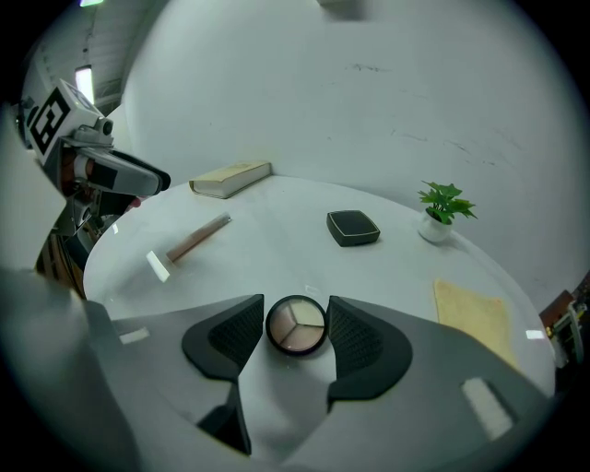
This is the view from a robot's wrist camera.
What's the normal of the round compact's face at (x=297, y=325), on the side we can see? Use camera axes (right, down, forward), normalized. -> (-0.02, -0.73, -0.69)
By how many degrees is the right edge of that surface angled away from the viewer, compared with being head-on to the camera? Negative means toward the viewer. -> -1
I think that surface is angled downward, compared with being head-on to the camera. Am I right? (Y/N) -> N
